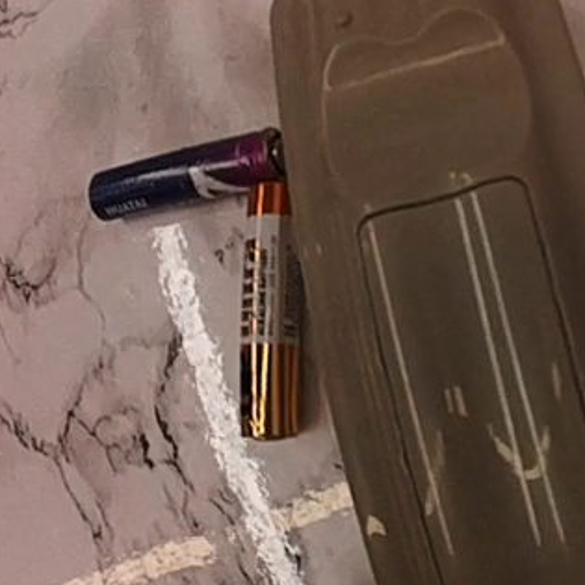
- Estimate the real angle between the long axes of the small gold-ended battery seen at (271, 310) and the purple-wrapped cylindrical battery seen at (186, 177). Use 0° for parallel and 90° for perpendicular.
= 86 deg.
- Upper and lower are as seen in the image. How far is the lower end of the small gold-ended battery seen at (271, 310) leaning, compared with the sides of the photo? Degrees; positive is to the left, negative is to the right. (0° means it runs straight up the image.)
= 0
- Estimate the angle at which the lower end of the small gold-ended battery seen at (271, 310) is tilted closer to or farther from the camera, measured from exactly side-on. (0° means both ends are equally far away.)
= 5 deg closer.
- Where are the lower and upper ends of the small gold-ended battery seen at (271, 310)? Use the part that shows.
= (274, 438) and (276, 182)
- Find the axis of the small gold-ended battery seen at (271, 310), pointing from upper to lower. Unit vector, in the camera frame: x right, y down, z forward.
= x=-0.01, y=0.99, z=-0.11
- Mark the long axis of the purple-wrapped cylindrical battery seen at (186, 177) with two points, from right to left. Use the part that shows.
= (283, 155) and (90, 201)
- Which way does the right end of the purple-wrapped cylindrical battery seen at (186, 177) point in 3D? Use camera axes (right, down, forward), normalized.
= x=0.89, y=-0.10, z=-0.44
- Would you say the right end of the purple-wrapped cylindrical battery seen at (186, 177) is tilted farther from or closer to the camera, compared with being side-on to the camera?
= Closer.
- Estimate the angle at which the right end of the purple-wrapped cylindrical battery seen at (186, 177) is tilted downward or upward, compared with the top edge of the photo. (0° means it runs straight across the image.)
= 13 deg up.
